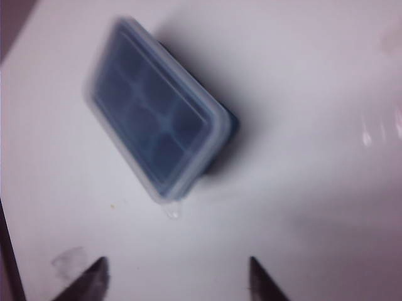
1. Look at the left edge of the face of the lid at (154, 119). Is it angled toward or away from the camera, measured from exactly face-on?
Away.
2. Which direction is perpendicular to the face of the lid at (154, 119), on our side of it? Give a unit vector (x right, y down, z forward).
[-0.67, 0.10, -0.74]
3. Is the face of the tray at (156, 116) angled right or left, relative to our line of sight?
Left.
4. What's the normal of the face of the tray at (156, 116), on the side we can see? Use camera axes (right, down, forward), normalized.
[-0.67, 0.10, -0.74]
